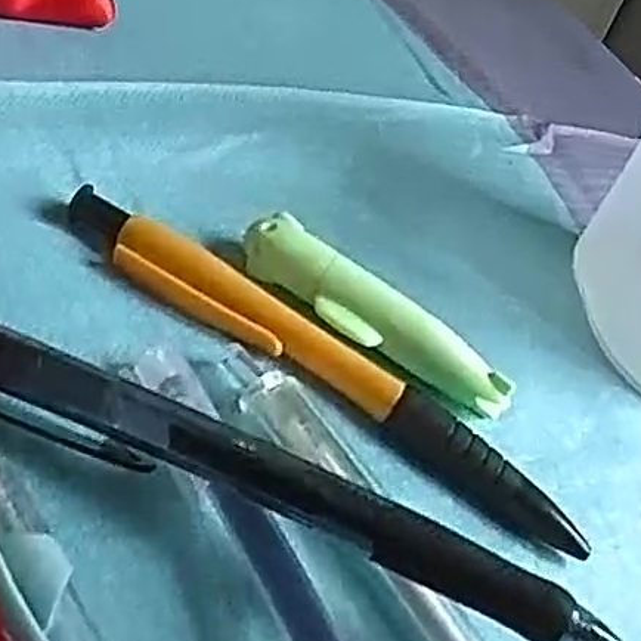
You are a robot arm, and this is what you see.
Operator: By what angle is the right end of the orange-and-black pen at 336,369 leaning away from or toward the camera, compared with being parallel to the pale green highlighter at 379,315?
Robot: Toward the camera by 1°.
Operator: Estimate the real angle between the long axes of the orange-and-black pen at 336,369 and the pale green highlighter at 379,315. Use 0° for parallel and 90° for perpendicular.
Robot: 1°.
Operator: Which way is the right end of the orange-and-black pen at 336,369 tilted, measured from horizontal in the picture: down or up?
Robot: Down.
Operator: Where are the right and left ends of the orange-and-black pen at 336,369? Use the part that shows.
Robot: 585,557 and 68,205
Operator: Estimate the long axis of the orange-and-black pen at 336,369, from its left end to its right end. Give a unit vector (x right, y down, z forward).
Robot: [0.85, 0.53, -0.03]
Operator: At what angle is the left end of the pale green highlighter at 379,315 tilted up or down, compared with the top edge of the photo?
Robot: Up by 35°.
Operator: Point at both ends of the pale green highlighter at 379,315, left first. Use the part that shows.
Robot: 247,230 and 506,408
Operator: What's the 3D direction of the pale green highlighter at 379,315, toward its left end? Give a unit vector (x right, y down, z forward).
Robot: [-0.84, -0.54, 0.01]
